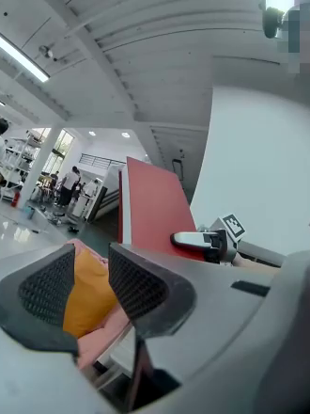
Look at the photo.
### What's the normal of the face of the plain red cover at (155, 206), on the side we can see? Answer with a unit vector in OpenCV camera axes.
(0.55, -0.47, -0.69)

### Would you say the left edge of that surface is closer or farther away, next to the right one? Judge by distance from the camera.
closer

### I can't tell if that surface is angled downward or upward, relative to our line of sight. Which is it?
up

